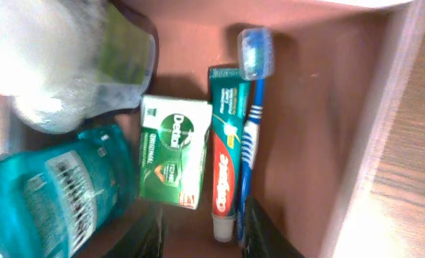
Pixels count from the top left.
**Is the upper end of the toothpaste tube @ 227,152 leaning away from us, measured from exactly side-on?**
no

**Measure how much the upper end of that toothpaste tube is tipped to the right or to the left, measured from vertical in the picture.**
3 deg to the right

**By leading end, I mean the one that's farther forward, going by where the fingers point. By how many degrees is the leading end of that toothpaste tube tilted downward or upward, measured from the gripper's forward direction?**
71 deg upward

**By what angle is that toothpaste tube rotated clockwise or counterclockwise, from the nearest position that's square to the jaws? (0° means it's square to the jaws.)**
2 deg clockwise

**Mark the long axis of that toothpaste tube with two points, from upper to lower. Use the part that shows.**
231,69 and 222,241

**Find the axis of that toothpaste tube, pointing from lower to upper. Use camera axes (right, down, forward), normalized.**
(0.04, -0.99, -0.10)

